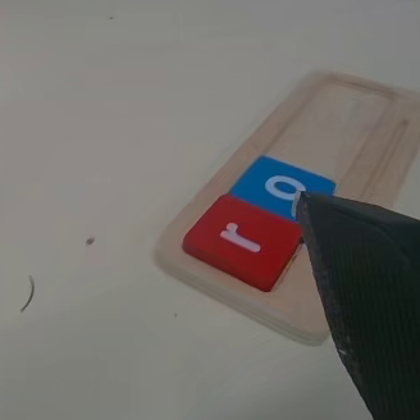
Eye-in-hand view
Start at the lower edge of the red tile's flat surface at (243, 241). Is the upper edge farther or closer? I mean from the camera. Farther.
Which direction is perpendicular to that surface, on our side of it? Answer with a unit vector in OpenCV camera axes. (0.12, -0.74, -0.66)
